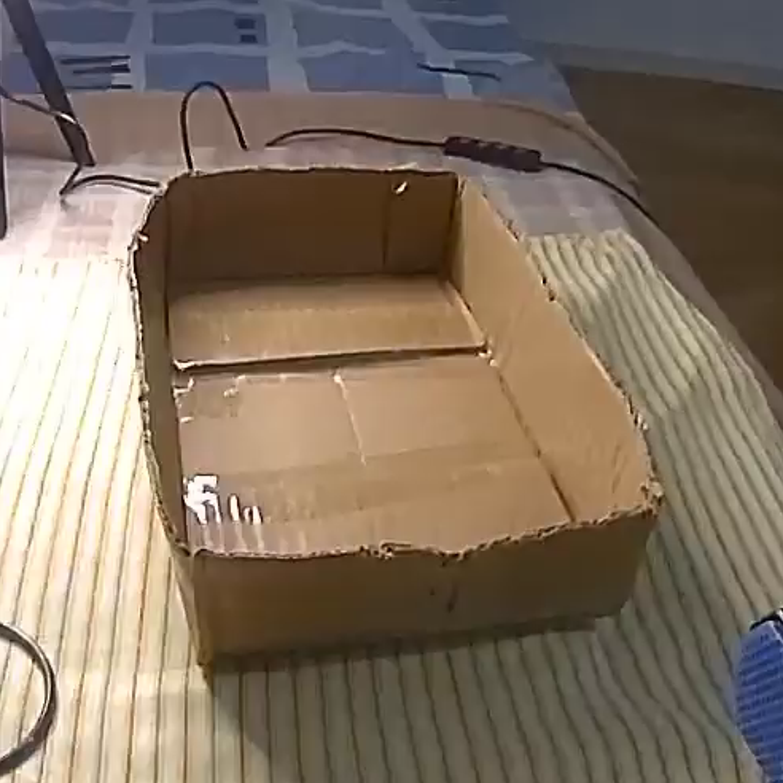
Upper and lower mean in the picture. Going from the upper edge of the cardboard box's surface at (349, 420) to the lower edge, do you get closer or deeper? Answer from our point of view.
closer

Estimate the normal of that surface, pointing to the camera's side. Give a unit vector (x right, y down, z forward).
x=0.10, y=-0.78, z=-0.61

